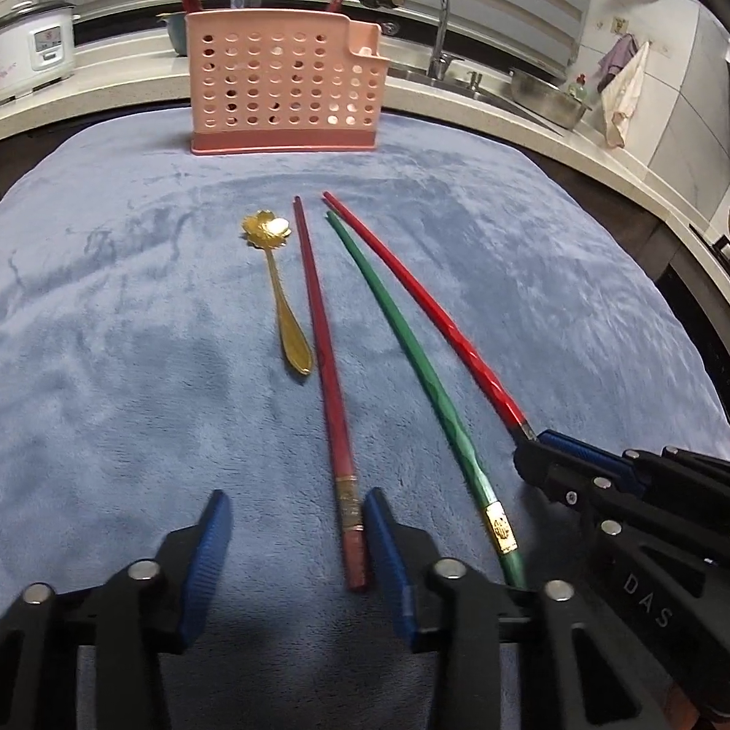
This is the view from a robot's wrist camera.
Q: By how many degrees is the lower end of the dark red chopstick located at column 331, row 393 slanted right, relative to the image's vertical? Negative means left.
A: 9
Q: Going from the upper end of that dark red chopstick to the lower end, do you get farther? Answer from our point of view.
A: no
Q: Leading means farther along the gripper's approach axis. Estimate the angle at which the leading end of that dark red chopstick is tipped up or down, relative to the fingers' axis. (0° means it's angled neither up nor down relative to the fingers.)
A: up by 42 deg
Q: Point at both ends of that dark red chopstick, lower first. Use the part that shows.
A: column 360, row 590 and column 296, row 196
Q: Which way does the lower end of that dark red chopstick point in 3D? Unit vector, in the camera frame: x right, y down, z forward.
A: x=0.19, y=0.79, z=-0.59
